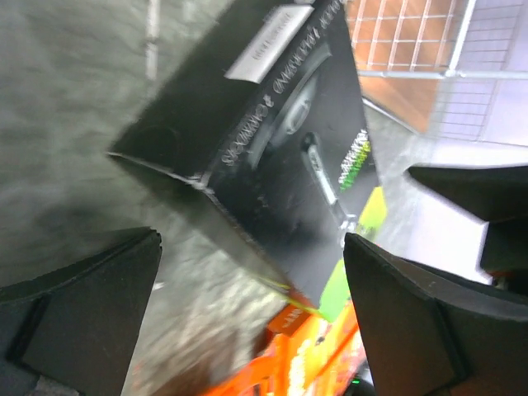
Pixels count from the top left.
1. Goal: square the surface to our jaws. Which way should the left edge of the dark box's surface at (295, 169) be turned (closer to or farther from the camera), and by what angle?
Turn it 51° farther from the camera
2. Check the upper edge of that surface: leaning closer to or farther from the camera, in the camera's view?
Closer to the camera
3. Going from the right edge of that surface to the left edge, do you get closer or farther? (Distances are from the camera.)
Closer
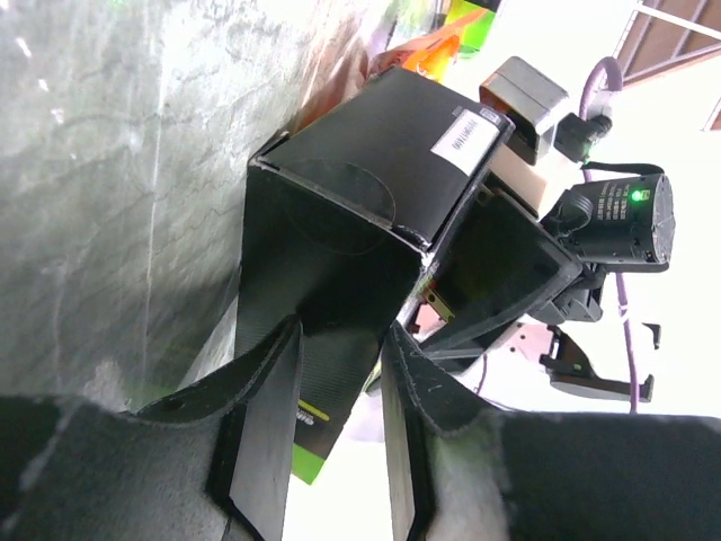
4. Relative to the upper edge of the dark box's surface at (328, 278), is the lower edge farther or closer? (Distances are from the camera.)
Farther
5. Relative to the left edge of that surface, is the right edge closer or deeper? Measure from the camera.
Closer
